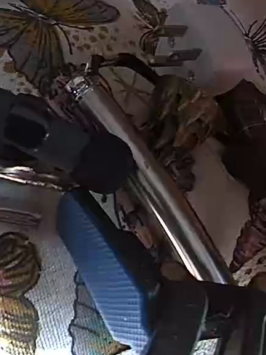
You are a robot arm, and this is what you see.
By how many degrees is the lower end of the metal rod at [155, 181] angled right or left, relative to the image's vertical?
32° right.
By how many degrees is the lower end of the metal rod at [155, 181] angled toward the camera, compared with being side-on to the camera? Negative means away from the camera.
2
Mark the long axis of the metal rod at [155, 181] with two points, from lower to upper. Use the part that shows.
[216, 294] and [80, 73]
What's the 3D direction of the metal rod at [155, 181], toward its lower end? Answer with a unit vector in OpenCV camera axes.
[0.56, 0.82, -0.08]
